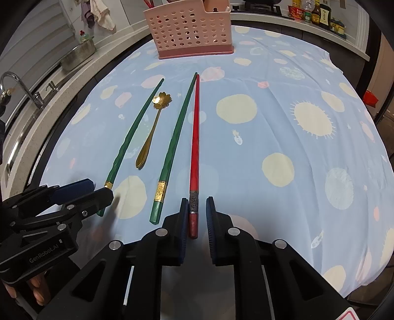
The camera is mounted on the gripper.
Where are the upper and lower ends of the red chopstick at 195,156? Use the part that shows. 198,74 and 192,238
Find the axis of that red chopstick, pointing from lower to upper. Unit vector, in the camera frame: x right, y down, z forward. x=0.02, y=-0.86, z=0.51
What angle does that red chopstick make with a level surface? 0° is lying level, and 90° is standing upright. 1°.
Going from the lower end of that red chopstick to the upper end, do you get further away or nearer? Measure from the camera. Further away.
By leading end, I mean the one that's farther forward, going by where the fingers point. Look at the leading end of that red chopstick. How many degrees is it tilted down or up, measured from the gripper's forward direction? 46° up.
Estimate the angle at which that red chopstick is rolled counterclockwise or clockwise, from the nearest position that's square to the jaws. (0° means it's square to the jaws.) 1° clockwise.
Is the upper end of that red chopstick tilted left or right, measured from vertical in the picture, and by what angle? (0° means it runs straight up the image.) 2° right.
